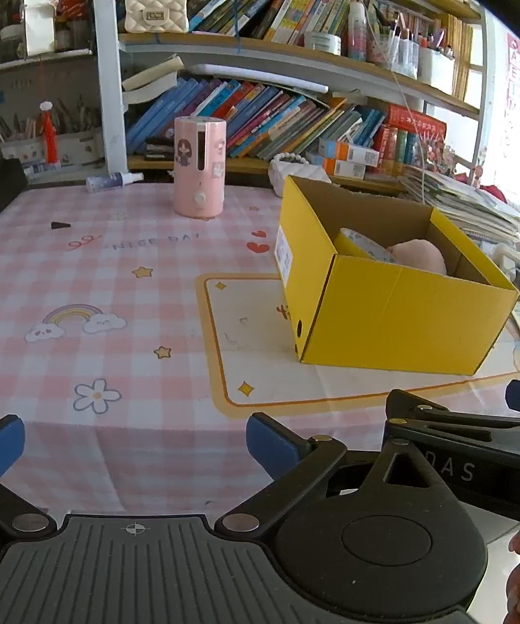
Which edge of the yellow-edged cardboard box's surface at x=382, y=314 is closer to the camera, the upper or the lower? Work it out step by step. Normal (right, down, forward): [0.06, 0.62, -0.78]
Result: upper
